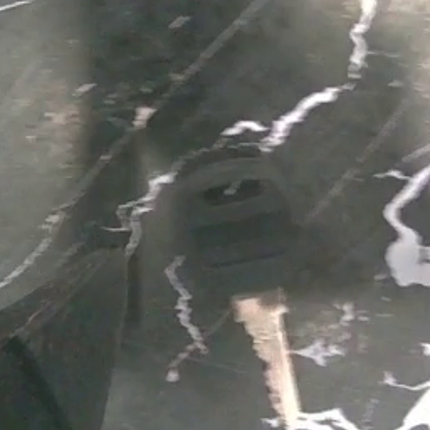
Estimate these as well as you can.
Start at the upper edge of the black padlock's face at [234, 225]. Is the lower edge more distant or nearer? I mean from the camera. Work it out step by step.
Normal (right, down, forward): (-0.05, 0.35, -0.94)
Result: more distant

